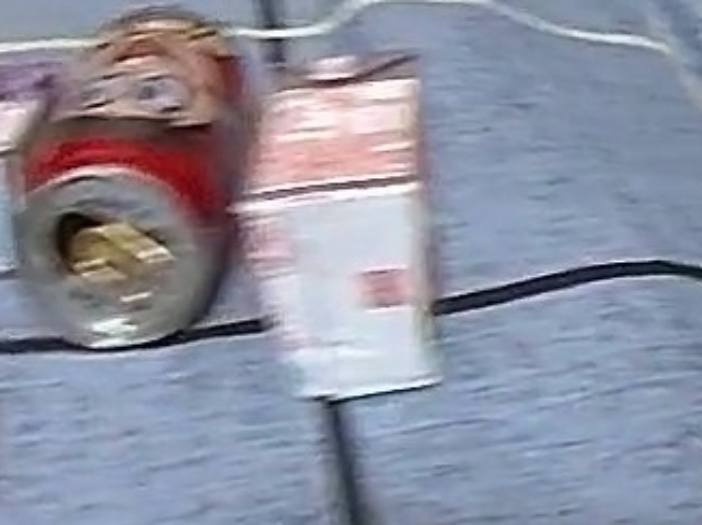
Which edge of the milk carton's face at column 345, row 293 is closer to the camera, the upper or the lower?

the upper edge

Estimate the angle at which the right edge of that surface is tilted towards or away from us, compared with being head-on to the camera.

1 degree towards us

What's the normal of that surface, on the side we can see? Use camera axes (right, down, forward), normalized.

(-0.01, 0.50, -0.87)

